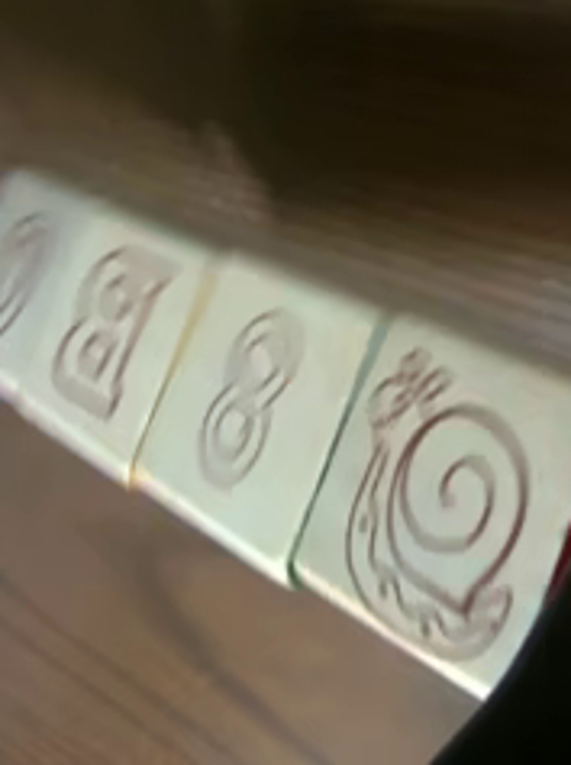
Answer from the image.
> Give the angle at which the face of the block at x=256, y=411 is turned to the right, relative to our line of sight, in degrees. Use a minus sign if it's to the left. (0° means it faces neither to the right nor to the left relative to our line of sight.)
-46
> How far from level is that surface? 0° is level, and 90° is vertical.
33 degrees
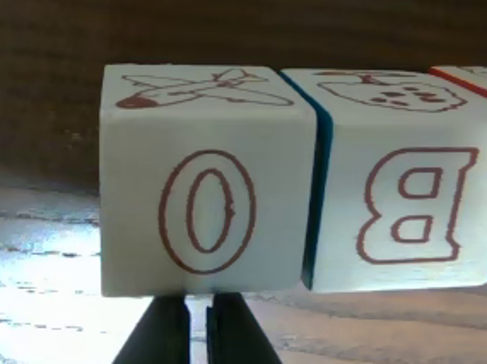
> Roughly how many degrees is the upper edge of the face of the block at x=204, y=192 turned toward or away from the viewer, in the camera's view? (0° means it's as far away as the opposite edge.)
25 degrees toward
